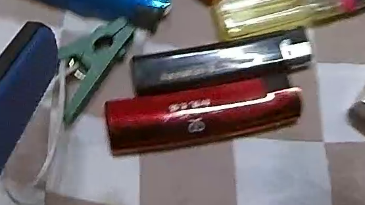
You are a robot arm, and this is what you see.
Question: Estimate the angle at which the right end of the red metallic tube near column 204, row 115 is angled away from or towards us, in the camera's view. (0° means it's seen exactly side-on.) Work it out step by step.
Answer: Ends: right column 301, row 92; left column 107, row 130
Axis, left to right (right, down, forward): [0.98, -0.19, 0.05]
Result: away from us by 6°

